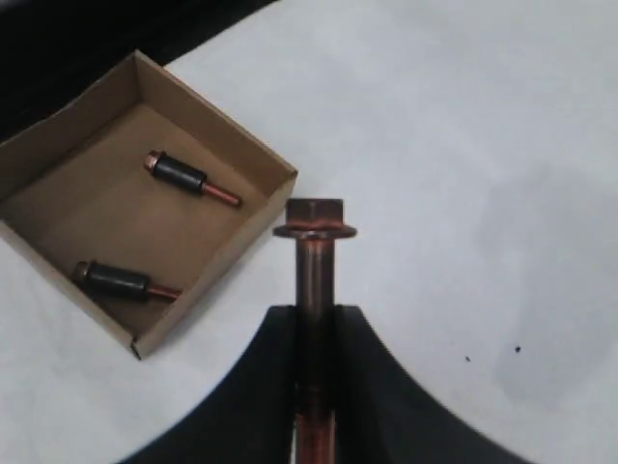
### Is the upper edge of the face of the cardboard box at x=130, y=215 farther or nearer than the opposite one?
Farther

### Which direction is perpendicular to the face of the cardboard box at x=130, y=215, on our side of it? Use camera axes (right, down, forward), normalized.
(0.20, -0.40, -0.89)

